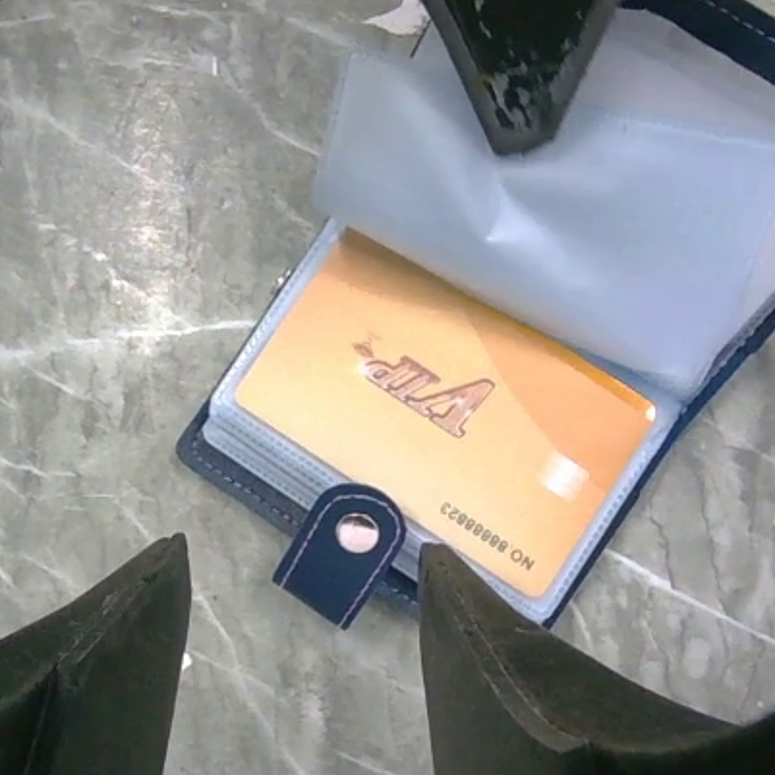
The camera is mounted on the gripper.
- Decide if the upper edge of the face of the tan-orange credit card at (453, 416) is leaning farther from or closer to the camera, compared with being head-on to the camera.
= Farther.
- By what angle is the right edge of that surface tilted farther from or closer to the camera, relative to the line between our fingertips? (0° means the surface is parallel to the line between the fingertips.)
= Closer by 1 degree.
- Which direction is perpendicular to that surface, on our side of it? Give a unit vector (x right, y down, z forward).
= [0.05, -0.17, -0.98]
